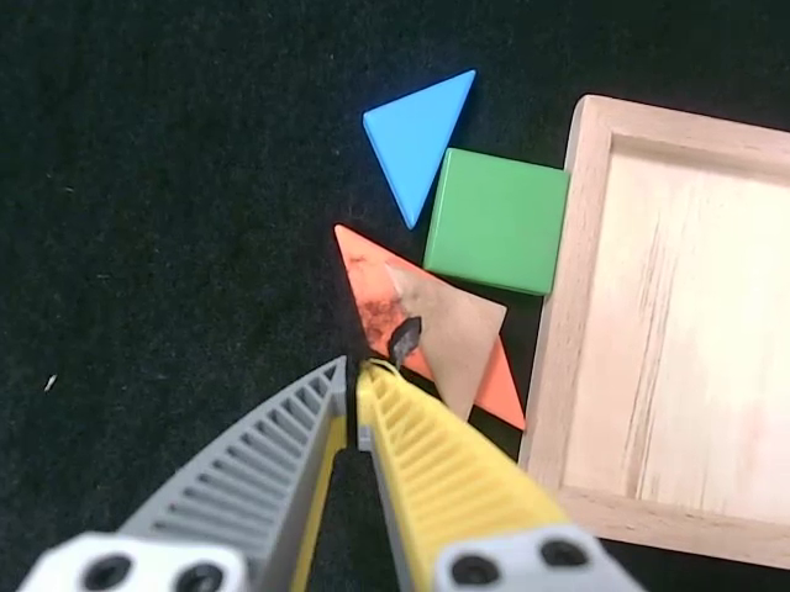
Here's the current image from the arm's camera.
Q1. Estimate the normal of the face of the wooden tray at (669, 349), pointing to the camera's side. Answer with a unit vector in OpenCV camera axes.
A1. [0.06, -0.07, -1.00]

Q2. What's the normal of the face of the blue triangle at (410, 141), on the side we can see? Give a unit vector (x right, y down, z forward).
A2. [0.09, -0.08, -0.99]

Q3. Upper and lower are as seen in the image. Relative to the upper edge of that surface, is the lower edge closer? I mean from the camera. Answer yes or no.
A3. yes

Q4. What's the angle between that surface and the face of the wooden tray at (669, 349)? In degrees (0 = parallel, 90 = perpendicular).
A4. 1 degree

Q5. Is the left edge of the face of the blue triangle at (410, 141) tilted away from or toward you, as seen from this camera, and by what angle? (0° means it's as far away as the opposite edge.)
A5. 7 degrees toward

